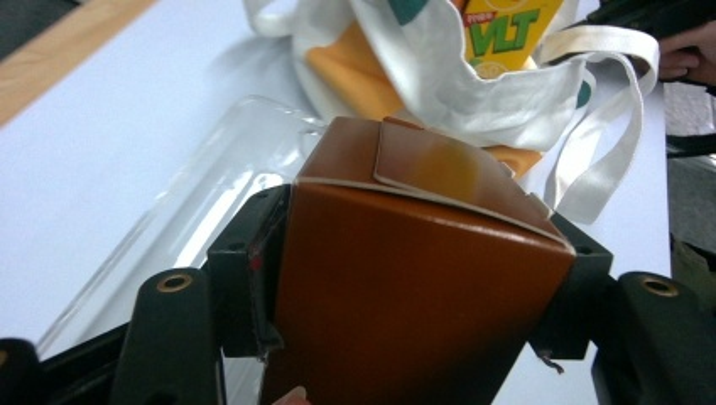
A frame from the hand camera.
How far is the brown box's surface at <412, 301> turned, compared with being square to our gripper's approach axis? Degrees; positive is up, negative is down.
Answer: -4
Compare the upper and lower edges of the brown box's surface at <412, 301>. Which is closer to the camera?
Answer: the upper edge
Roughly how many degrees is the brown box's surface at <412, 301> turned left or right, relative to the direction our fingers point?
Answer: 5° left
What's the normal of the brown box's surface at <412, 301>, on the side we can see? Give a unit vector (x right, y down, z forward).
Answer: (-0.08, 0.38, -0.92)
